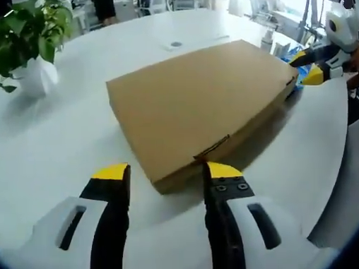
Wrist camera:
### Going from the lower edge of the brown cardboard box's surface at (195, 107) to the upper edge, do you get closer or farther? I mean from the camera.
Farther

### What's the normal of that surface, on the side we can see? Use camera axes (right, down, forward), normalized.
x=0.01, y=-0.52, z=-0.85

